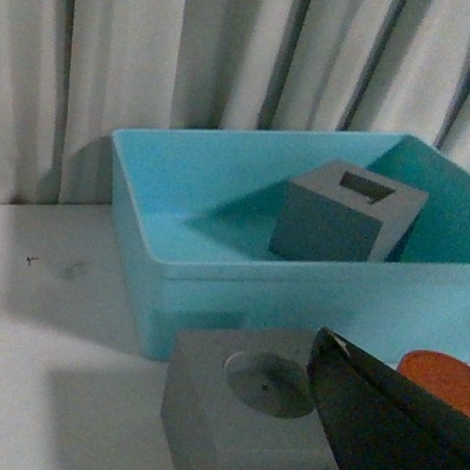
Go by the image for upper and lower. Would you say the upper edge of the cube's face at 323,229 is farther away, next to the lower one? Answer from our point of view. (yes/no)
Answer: no
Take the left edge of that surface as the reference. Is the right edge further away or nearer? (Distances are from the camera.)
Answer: nearer
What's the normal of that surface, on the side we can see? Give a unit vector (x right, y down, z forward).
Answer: x=-0.63, y=0.27, z=-0.72
